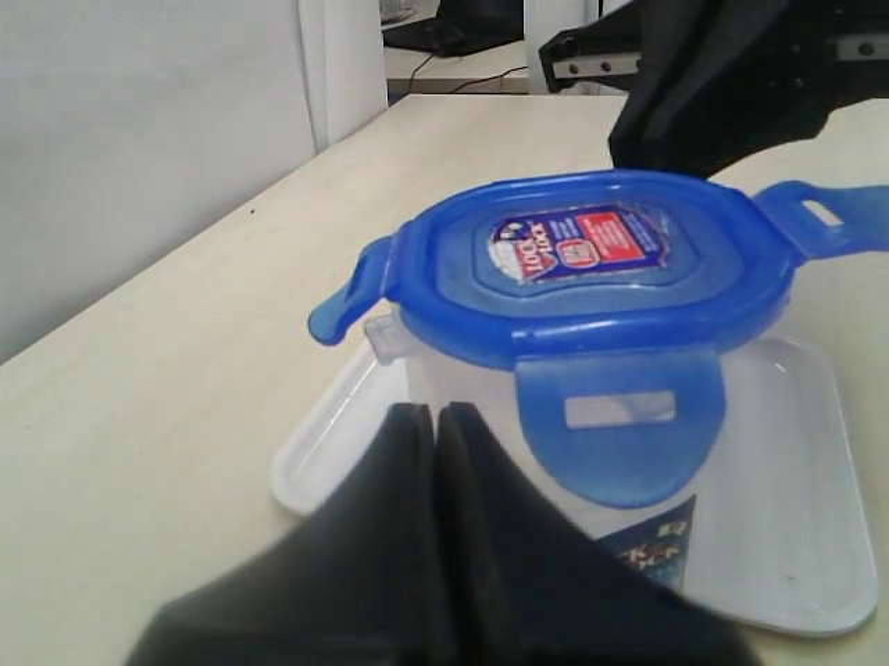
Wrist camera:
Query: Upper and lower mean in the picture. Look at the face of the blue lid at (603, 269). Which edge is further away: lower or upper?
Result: the upper edge
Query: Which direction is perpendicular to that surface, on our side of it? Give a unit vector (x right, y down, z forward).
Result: [-0.10, -0.82, -0.56]
